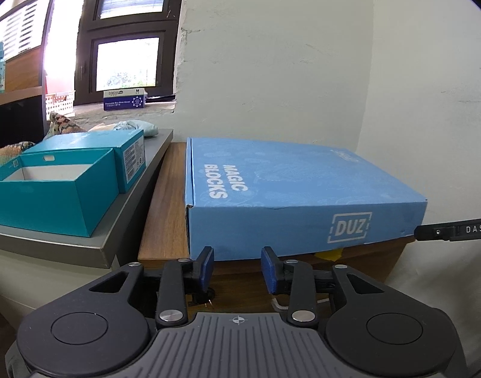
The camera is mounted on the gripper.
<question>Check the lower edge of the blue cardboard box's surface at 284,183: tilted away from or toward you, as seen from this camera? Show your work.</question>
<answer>Normal (right, down, forward): x=0.10, y=-0.90, z=-0.43
Result: Toward.</answer>
